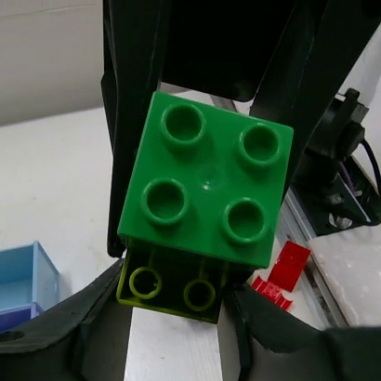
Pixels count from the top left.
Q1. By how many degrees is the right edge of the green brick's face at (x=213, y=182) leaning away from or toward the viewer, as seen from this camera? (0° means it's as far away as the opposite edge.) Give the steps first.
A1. Normal (right, down, forward): x=0.01, y=-0.12, z=-0.99
Result: away from the viewer by 4°

